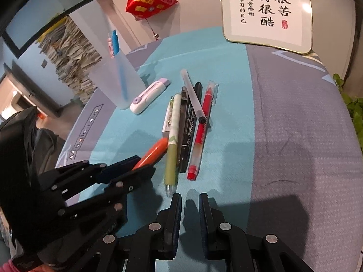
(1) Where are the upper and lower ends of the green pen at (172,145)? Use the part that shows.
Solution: (177,93) and (169,197)
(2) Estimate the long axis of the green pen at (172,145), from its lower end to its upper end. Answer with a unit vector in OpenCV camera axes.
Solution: x=0.05, y=-0.85, z=0.53
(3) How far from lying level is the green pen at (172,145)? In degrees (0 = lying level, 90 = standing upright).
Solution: 2 degrees
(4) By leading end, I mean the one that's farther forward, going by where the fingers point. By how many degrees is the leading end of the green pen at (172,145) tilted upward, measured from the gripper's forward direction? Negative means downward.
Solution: 52
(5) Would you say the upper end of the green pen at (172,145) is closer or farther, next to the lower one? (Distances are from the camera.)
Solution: farther
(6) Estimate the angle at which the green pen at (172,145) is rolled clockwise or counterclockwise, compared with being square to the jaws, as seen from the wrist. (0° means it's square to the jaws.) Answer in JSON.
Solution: {"direction": "CW", "degrees": 1}
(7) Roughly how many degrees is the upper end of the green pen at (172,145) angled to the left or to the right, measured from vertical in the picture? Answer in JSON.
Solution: {"direction": "right", "degrees": 5}
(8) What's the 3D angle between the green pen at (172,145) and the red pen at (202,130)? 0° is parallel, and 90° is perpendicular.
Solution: 12 degrees
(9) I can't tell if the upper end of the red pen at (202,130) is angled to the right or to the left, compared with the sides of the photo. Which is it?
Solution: right
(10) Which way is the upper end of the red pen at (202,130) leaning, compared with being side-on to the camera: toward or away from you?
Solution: away
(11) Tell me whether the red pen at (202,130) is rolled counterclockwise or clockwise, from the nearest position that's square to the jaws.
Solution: CW
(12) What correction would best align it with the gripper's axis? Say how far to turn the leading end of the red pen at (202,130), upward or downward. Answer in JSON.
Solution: {"turn": "down", "degrees": 53}
